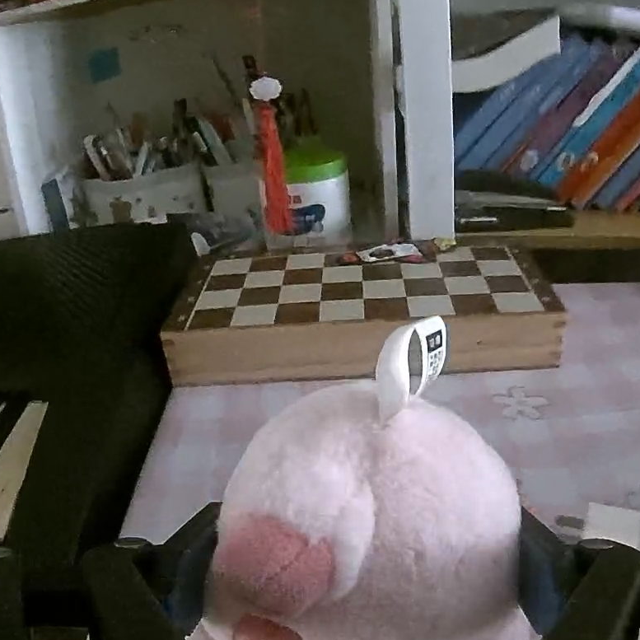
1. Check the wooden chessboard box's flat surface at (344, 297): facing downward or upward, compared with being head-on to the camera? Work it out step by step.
Normal (right, down, forward): x=-0.08, y=-0.87, z=-0.48
Result: upward
